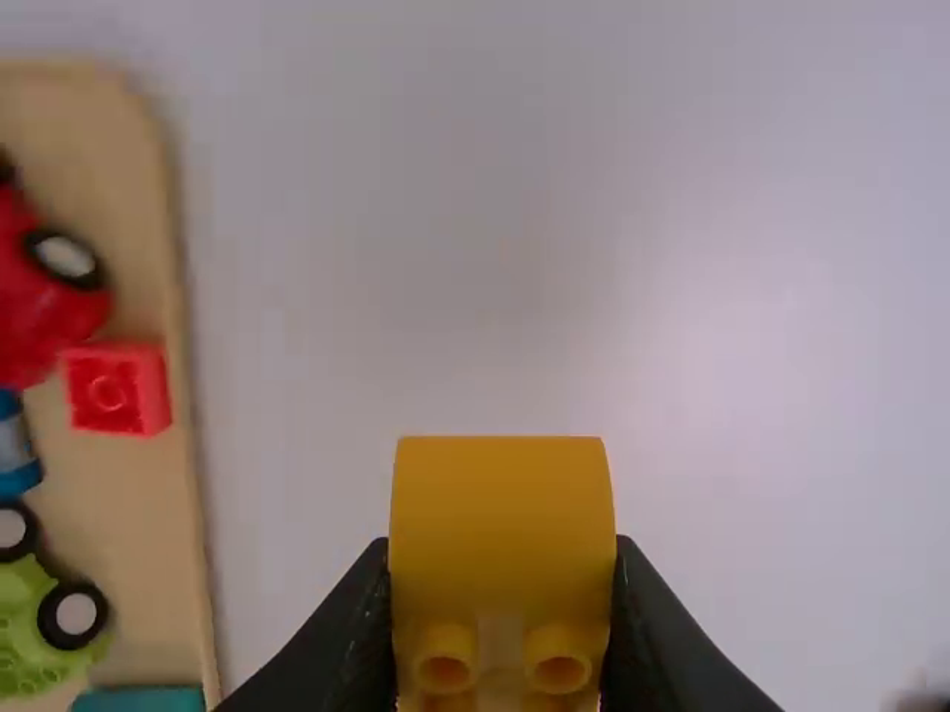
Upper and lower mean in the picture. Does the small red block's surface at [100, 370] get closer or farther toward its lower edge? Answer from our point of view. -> Farther.
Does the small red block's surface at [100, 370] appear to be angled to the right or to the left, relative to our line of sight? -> To the left.
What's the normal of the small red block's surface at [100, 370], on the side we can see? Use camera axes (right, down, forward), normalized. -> (-0.15, 0.30, -0.94)
